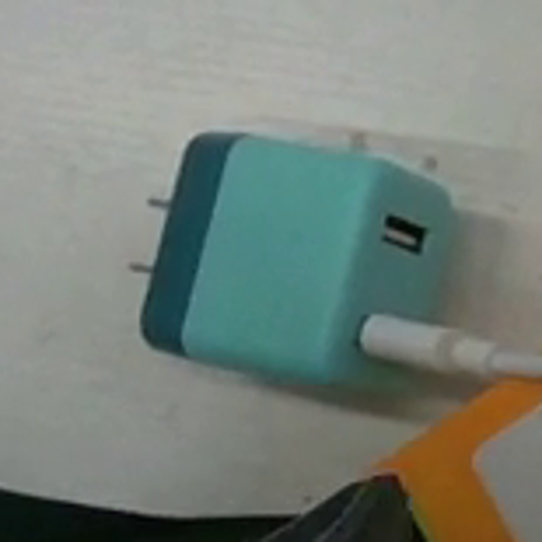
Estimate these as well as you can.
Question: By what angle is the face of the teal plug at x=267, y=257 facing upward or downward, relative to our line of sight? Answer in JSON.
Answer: {"direction": "up", "degrees": 14}

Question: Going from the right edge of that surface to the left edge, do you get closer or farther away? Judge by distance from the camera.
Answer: Farther away

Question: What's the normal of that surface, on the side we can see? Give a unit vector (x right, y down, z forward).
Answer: [-0.50, -0.20, -0.84]

